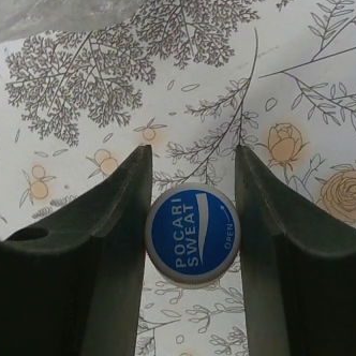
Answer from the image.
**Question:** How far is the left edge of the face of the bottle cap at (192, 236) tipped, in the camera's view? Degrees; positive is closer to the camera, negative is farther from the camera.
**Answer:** 2

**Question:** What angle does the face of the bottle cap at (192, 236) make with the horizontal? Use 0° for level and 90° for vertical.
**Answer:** 31°

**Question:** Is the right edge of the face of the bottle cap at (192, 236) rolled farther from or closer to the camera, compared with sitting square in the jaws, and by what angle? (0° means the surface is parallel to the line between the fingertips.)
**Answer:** 3° farther from the camera

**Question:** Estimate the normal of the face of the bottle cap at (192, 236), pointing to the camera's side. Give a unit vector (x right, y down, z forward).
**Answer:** x=-0.01, y=-0.07, z=-1.00

